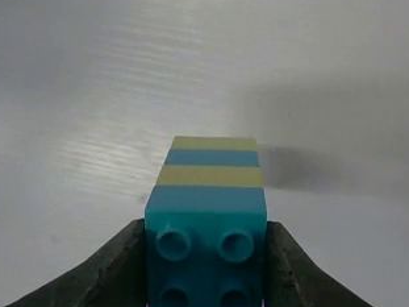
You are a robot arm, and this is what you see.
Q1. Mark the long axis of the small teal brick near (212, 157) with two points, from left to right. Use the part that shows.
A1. (165, 156) and (258, 159)

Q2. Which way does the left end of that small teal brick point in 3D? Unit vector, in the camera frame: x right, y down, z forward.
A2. x=-1.00, y=-0.03, z=0.06

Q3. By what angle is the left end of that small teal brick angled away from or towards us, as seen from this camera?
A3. 2 degrees away from us

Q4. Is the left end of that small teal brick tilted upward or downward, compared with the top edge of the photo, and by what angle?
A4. 2 degrees upward

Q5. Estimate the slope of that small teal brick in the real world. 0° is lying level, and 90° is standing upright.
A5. 8 degrees

